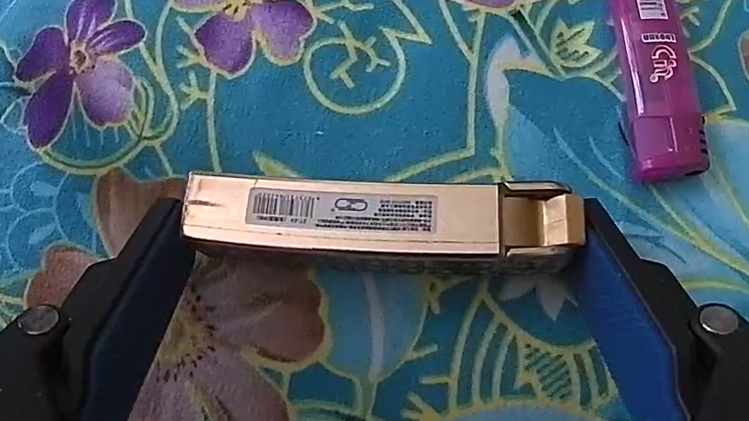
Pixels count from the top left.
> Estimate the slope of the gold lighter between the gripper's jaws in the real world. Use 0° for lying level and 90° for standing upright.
1 degree
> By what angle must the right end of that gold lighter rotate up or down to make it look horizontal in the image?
turn it up by 3 degrees
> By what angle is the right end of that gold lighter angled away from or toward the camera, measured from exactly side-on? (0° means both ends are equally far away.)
toward the camera by 3 degrees
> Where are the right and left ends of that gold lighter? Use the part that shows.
(584,231) and (182,207)
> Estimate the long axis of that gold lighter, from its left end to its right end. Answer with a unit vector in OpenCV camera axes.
[1.00, 0.06, -0.06]
